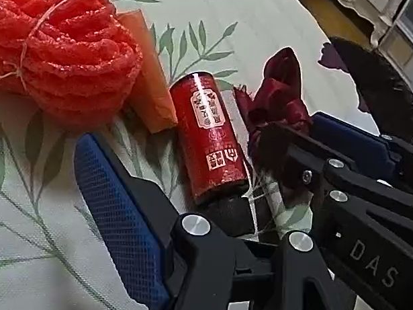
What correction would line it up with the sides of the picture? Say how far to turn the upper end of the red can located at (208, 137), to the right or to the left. turn it 15° right
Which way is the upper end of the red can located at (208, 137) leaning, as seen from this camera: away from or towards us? away
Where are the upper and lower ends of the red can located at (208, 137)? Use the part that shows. (189, 74) and (223, 201)
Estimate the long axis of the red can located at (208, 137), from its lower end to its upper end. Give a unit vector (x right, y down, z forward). (-0.27, -0.90, 0.33)
